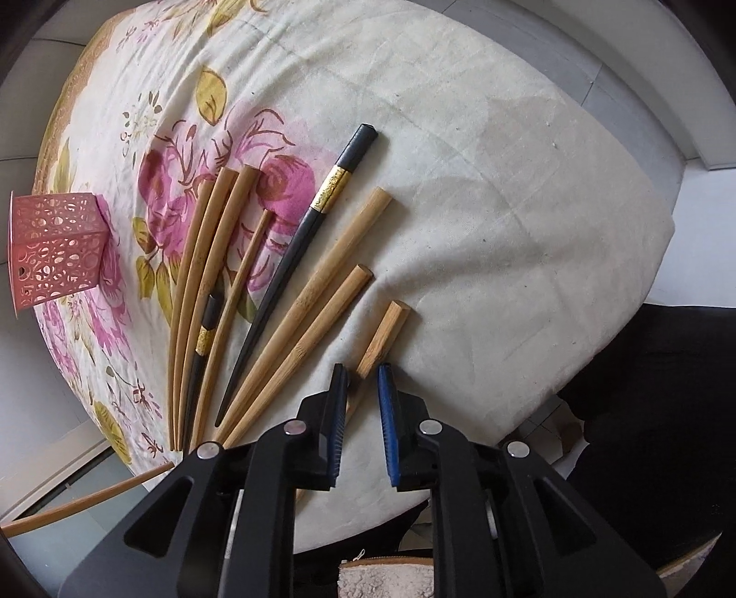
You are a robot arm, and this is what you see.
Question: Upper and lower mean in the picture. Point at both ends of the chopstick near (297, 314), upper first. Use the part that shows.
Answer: (385, 191) and (218, 441)

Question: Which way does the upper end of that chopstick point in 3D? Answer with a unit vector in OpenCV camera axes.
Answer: [0.59, -0.74, -0.32]

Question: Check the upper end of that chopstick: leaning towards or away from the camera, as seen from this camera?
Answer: Towards.

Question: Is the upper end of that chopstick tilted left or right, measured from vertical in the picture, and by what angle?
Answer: 34° right.

